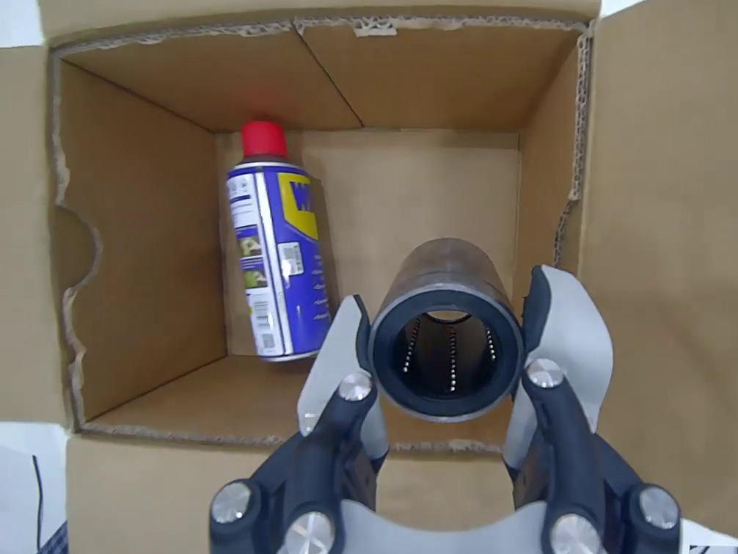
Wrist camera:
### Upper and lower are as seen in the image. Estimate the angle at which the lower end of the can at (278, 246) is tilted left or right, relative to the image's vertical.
Right by 8°.

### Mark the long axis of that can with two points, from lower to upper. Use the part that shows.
(295, 360) and (261, 120)

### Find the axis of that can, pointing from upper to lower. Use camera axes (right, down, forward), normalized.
(0.11, 0.99, 0.03)

